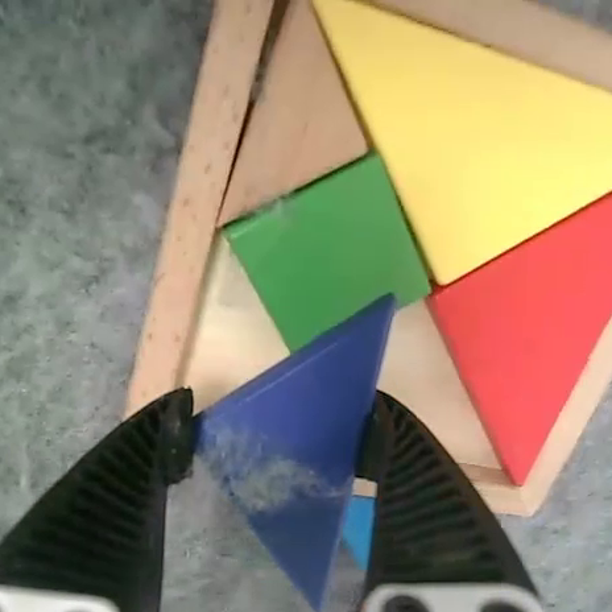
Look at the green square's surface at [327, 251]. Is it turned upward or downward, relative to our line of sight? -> Down
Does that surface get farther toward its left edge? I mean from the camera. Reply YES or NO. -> NO
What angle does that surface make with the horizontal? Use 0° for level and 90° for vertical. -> 1°
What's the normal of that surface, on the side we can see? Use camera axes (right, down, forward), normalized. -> (0.20, 0.40, -0.89)
